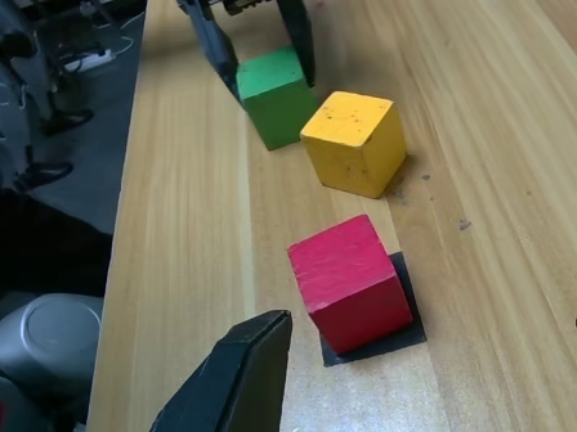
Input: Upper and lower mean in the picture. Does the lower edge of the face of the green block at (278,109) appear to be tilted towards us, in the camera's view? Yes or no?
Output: No
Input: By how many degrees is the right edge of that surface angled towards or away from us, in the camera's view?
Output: 5 deg away from us
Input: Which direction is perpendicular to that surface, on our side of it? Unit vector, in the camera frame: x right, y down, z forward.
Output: x=0.09, y=0.61, z=-0.79
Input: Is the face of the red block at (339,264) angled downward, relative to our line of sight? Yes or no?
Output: No
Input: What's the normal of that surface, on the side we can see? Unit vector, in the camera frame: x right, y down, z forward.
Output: x=-0.35, y=-0.62, z=-0.70
